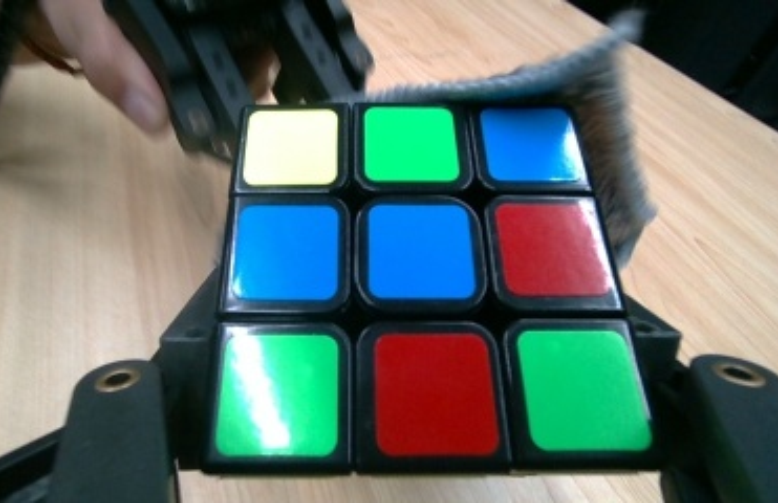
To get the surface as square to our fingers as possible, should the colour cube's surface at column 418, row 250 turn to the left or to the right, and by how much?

Turn it right by 2 degrees.

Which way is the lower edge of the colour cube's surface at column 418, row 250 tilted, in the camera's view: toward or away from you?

Toward.

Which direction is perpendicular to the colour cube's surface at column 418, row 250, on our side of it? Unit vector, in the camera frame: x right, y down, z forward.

x=0.05, y=-0.41, z=-0.91

